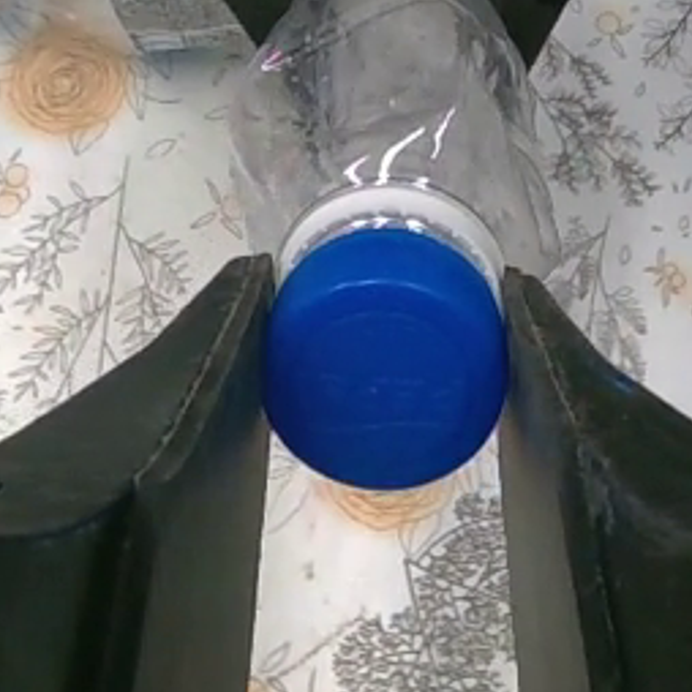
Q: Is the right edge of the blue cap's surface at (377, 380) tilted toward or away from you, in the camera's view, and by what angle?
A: Toward me by 1 degree.
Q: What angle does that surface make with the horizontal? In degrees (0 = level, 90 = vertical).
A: 37 degrees.
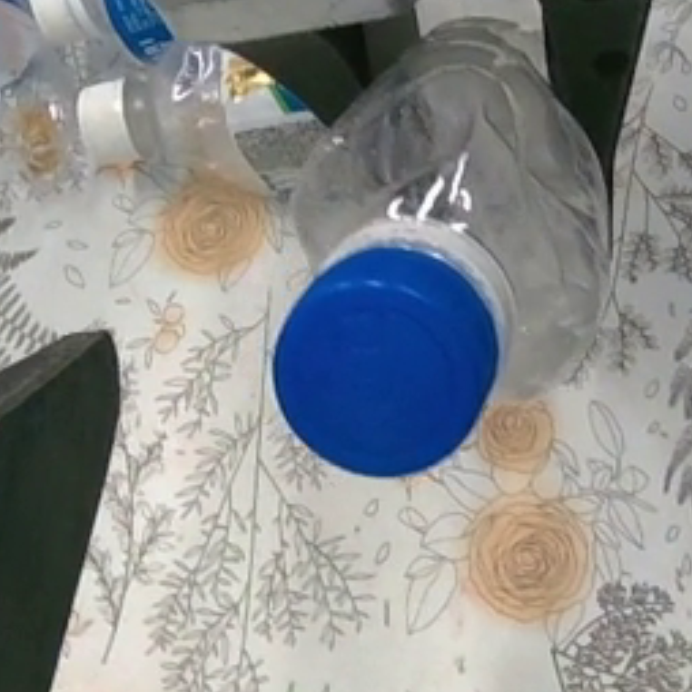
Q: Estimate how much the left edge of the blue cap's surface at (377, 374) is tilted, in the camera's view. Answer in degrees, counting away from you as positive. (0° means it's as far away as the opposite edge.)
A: 17
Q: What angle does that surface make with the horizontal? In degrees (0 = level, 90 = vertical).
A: 39 degrees.
